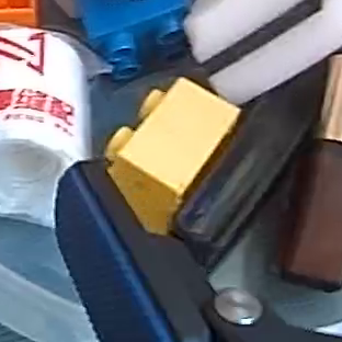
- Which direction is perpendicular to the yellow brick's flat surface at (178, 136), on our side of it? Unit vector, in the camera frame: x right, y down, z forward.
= x=0.18, y=-0.54, z=-0.82
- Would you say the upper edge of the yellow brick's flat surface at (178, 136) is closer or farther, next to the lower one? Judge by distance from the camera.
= Farther.
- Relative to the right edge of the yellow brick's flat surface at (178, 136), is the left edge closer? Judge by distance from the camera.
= Yes.
